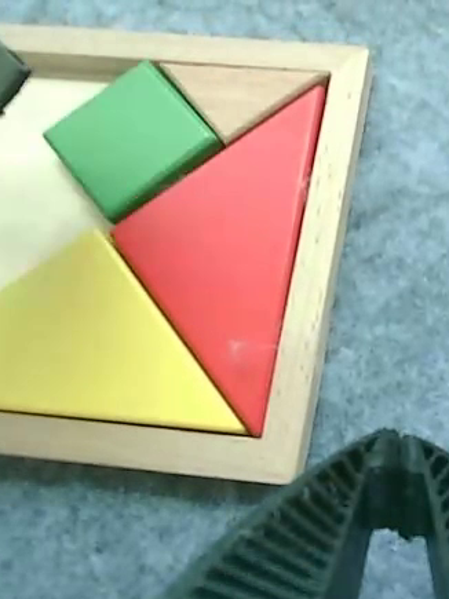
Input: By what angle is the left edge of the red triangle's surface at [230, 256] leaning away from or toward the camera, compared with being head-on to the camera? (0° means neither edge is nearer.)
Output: Away by 20°.
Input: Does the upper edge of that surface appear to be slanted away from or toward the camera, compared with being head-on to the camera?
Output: Away.
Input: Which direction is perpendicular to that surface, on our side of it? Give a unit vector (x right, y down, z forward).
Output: x=-0.32, y=-0.33, z=-0.89
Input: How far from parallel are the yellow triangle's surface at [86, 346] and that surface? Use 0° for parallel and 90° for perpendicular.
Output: 1°.
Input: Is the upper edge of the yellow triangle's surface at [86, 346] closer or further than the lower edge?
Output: Further.
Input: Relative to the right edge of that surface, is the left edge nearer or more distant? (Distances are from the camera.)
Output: More distant.
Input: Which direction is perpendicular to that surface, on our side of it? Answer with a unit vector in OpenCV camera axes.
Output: x=-0.34, y=-0.32, z=-0.89
